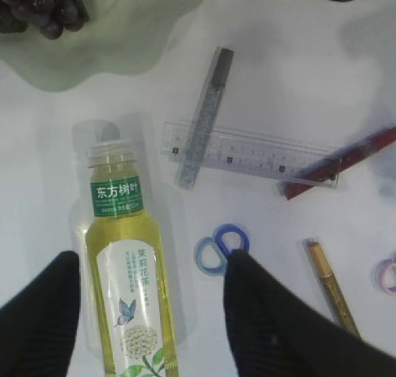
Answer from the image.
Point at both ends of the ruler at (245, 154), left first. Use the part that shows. (162, 140) and (340, 170)
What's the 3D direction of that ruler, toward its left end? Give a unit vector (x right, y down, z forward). [-0.95, -0.15, -0.28]
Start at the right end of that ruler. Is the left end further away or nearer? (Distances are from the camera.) Nearer.
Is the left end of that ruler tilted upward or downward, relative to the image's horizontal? Up.
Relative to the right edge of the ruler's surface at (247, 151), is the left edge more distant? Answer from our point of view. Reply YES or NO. NO
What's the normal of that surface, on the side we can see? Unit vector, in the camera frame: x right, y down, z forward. [0.26, 0.09, -0.96]
